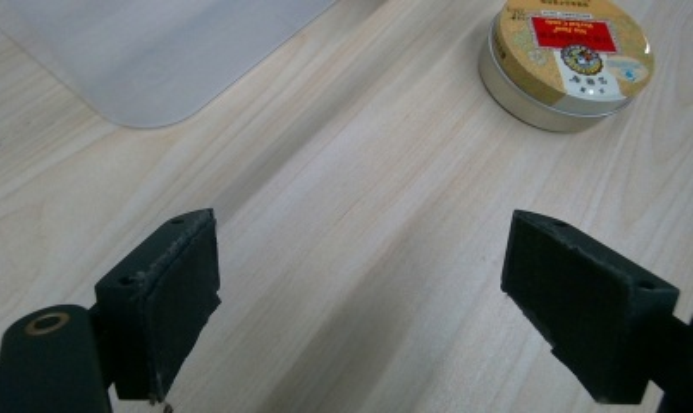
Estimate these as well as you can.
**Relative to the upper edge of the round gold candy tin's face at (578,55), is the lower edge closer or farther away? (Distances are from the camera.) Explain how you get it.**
Normal (right, down, forward): (0.12, -0.39, -0.91)
Result: closer

